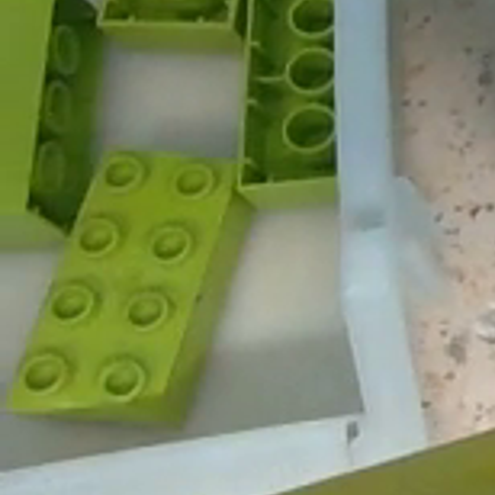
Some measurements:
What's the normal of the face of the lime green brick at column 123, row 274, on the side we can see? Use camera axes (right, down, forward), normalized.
x=-0.29, y=-0.25, z=-0.92
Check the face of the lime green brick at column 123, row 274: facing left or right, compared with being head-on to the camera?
Left.
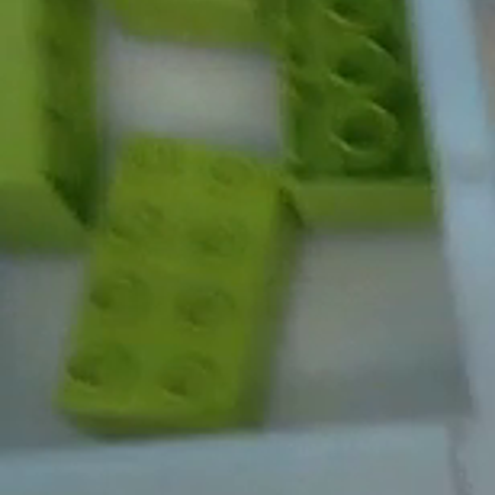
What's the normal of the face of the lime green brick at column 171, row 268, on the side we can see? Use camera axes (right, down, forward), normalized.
x=-0.22, y=-0.43, z=-0.88
